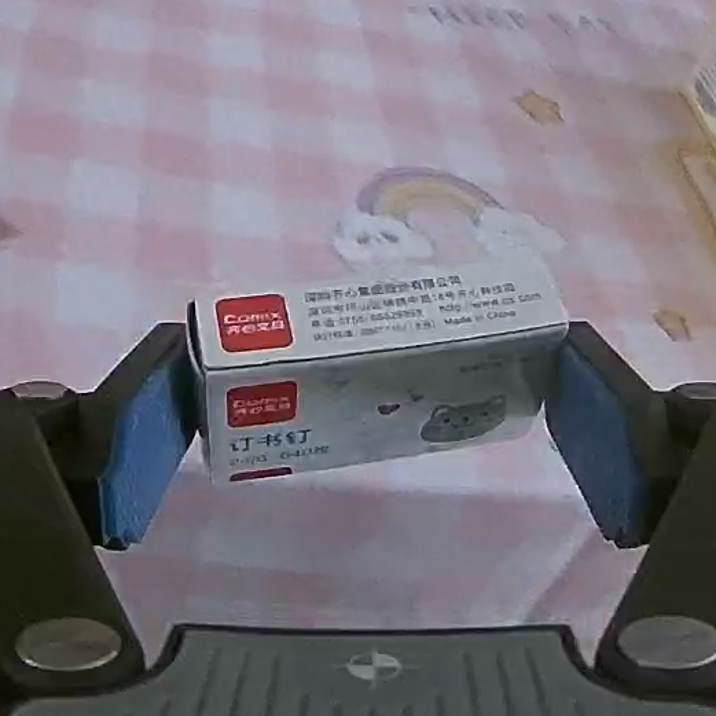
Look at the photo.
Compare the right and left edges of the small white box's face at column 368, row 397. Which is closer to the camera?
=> left
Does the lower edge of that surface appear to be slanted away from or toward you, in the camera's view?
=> away
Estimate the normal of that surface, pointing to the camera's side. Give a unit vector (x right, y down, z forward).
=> x=0.21, y=0.70, z=-0.69
